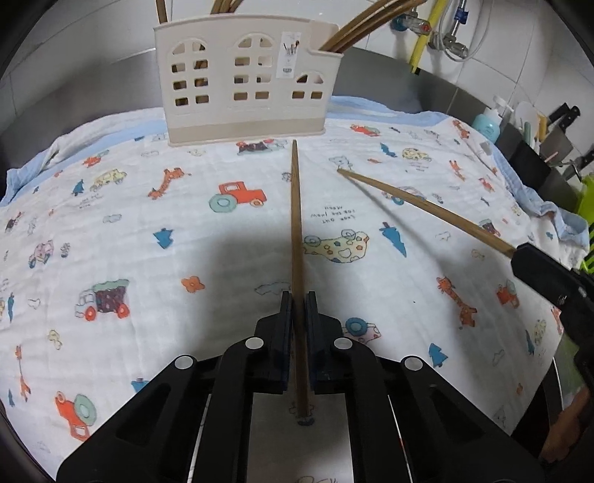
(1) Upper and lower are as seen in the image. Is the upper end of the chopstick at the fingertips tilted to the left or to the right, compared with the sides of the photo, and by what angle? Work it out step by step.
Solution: Ends: upper x=293, y=140; lower x=302, y=417
Result: To the left by 2°.
